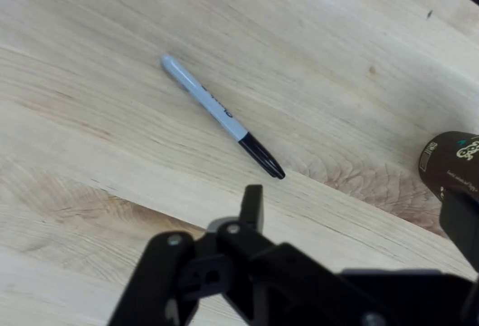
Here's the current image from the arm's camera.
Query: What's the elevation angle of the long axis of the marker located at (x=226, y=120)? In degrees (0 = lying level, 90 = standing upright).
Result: 0 deg
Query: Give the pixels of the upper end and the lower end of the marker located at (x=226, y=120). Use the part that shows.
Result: (x=163, y=55) and (x=282, y=178)
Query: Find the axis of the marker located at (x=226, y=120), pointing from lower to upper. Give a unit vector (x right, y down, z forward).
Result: x=-0.69, y=-0.69, z=-0.19
